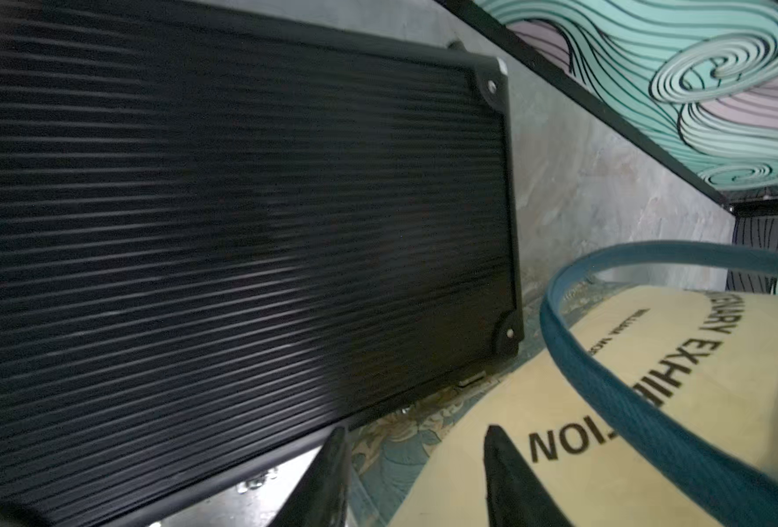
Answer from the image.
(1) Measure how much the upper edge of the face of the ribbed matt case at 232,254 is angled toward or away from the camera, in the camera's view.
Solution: toward by 2°
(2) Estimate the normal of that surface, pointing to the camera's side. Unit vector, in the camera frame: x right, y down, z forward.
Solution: x=0.40, y=0.05, z=-0.91
